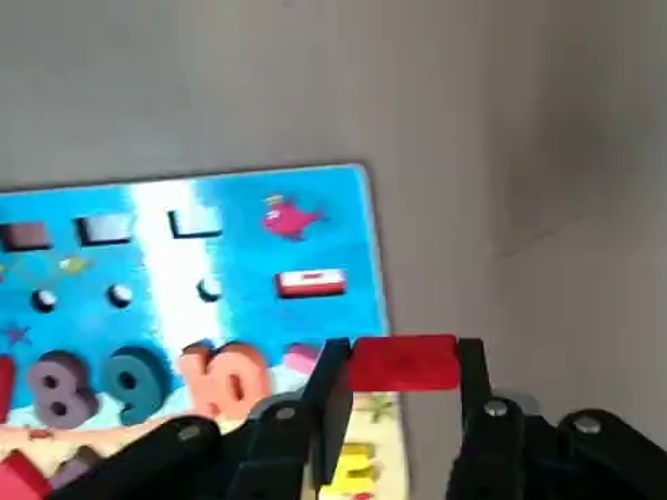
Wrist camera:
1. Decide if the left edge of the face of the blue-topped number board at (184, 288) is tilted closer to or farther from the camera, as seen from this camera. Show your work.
Normal (right, down, forward): (-0.25, 0.34, -0.91)
Result: farther from the camera
